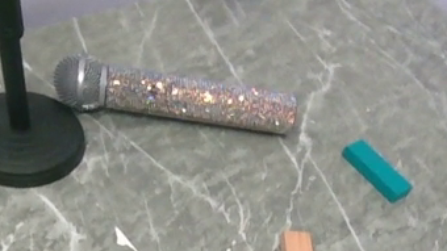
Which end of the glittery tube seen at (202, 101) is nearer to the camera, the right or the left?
The left end.
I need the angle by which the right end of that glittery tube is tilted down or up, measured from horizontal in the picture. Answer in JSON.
{"direction": "down", "degrees": 9}
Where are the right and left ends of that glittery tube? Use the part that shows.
(296, 116) and (105, 87)
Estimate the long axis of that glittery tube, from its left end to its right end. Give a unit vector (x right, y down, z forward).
x=0.97, y=0.14, z=0.18
